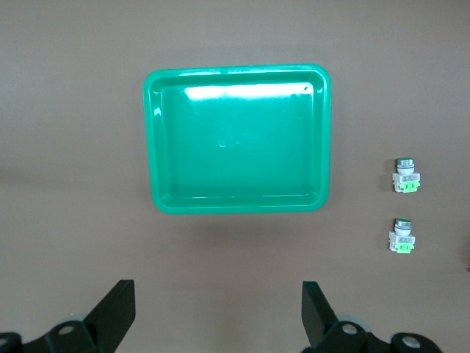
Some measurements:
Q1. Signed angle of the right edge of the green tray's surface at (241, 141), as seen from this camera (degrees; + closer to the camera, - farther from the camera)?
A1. 1

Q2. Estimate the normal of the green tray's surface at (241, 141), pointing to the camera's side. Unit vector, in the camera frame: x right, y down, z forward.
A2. x=-0.03, y=0.19, z=-0.98

